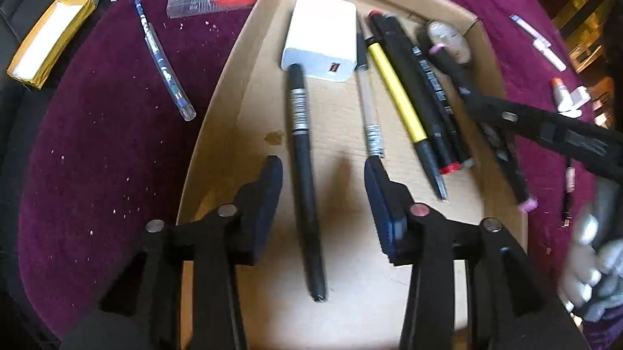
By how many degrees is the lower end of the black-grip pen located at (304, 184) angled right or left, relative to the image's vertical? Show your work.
Ends: lower (317, 301); upper (295, 63)
Result: 5° right

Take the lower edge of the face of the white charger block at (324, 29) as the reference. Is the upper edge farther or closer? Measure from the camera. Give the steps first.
Normal (right, down, forward): x=0.24, y=-0.16, z=-0.96
Result: farther

